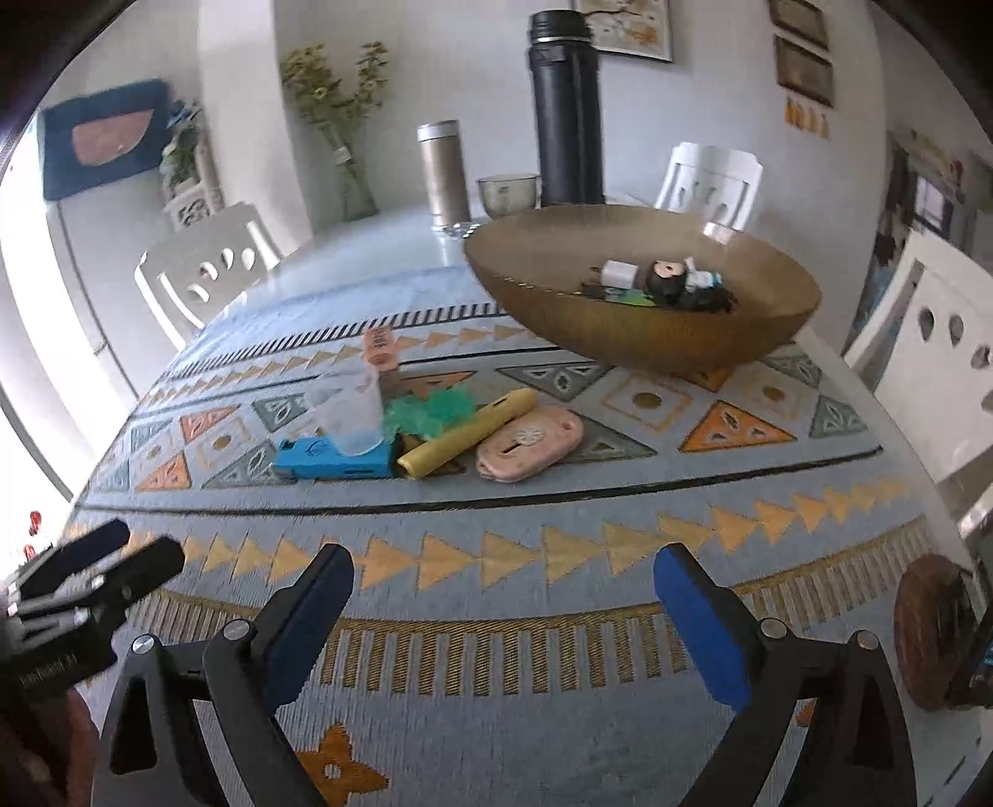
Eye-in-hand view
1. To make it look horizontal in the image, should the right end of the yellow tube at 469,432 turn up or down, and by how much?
Turn it 32 deg down.
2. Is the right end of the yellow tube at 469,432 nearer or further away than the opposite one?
Further away.
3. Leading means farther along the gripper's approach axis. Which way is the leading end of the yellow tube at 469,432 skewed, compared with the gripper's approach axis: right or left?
Right.
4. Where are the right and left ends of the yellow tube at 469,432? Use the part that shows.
535,391 and 404,474
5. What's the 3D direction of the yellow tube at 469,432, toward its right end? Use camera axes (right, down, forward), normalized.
x=0.76, y=-0.46, z=0.45
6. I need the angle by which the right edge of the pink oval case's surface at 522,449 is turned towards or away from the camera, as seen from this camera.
8 deg towards.
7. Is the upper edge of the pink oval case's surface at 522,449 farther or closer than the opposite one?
Farther.
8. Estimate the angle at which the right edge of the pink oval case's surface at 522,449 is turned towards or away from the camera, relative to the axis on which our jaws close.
8 deg towards.
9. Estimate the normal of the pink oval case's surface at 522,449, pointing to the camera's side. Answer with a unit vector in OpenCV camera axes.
x=-0.15, y=-0.76, z=-0.63
